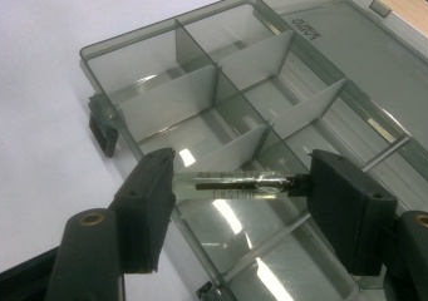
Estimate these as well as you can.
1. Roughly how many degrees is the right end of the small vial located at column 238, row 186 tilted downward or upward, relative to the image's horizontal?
0 degrees
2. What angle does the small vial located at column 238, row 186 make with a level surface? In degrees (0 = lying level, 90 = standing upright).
8 degrees
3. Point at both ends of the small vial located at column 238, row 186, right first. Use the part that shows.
column 304, row 186 and column 173, row 186
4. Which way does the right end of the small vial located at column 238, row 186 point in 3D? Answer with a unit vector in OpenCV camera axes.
(1.00, -0.01, -0.05)
